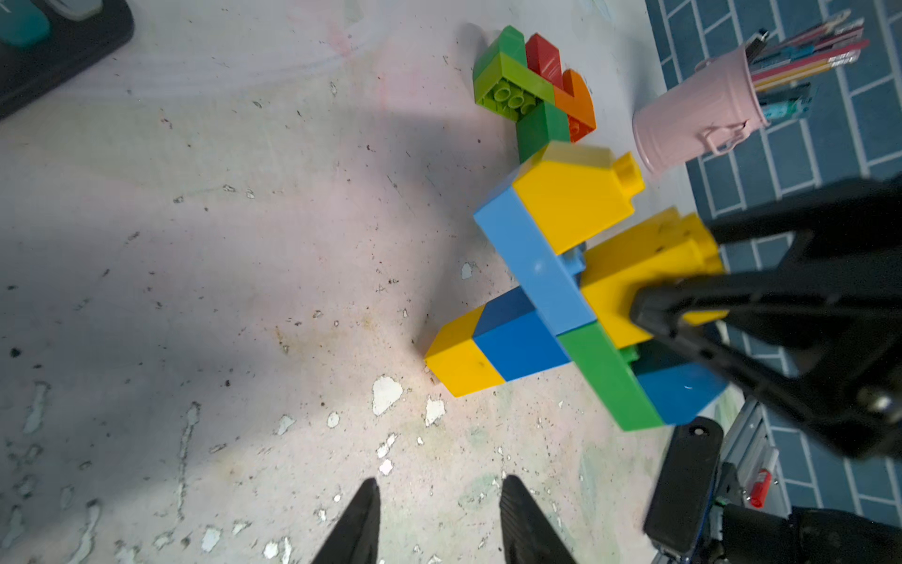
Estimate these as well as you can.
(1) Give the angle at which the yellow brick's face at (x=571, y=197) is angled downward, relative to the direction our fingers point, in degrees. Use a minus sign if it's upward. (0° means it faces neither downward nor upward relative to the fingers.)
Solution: 8
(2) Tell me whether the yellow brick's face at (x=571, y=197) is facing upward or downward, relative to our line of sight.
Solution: down
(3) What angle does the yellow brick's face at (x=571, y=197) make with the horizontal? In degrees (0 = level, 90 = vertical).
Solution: 66°
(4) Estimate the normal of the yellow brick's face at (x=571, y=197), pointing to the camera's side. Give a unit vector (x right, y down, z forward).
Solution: x=-0.25, y=0.51, z=-0.83
